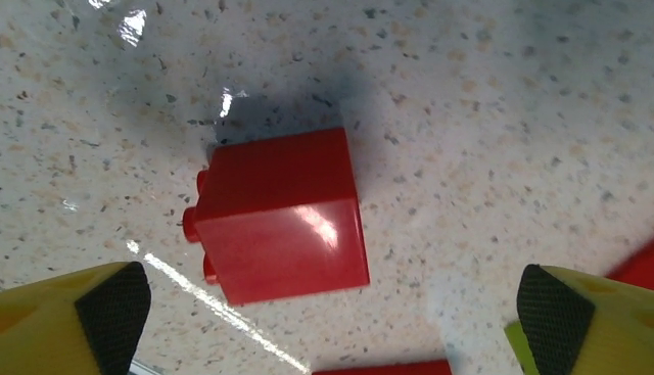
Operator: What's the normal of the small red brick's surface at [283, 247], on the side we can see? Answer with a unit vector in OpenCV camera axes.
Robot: (0.05, 0.60, -0.80)
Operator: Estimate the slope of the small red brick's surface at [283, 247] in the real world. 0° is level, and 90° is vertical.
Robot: 1 degree
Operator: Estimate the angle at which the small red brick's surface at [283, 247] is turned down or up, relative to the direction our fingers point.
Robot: down by 3 degrees
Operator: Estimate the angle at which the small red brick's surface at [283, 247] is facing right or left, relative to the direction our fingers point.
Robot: right by 4 degrees
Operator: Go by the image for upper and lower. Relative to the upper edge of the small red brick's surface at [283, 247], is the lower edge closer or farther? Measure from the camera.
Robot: farther
